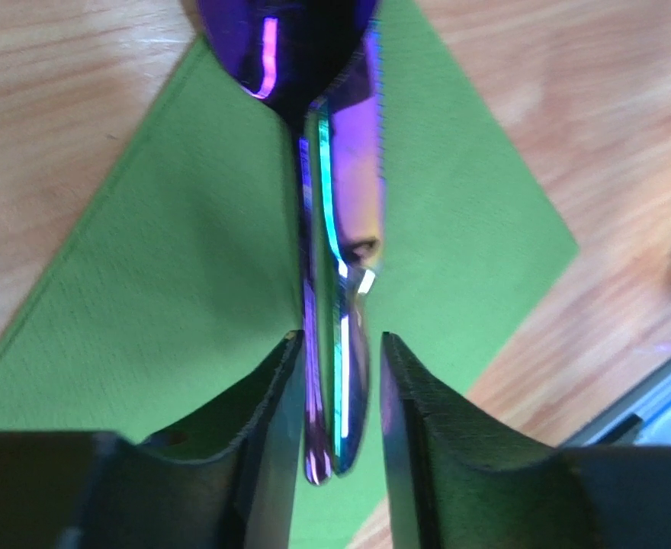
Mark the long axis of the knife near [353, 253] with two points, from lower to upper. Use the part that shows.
[348, 474] and [357, 22]

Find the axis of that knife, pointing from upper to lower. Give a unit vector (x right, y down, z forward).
x=0.00, y=0.85, z=0.53

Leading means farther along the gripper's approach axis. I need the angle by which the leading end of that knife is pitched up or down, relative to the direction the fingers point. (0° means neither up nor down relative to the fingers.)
72° up

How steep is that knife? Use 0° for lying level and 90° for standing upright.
2°

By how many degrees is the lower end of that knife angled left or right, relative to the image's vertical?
1° left

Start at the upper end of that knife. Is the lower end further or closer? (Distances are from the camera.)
further

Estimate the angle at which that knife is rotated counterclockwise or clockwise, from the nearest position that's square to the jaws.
0°

